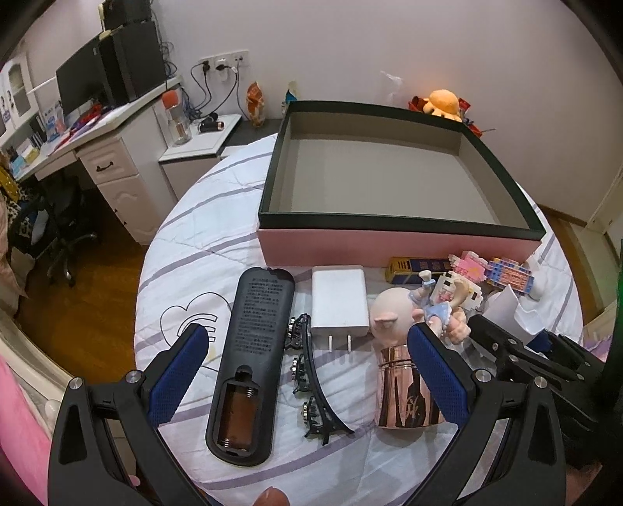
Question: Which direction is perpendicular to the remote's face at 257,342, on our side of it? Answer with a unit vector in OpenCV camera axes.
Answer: x=-0.01, y=-0.61, z=-0.79

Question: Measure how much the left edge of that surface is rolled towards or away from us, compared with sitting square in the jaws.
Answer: away from us by 2 deg

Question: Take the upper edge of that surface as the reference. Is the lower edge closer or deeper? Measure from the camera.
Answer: closer

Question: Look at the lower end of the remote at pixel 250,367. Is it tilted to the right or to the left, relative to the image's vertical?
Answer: to the left

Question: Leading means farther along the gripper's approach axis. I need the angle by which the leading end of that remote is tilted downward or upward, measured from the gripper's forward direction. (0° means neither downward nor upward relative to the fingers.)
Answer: upward by 39 deg

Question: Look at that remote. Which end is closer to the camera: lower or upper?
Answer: the lower end

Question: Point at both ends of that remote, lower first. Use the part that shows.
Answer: 235,465 and 270,266

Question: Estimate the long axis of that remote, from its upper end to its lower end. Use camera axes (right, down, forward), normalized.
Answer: x=-0.09, y=0.80, z=-0.59

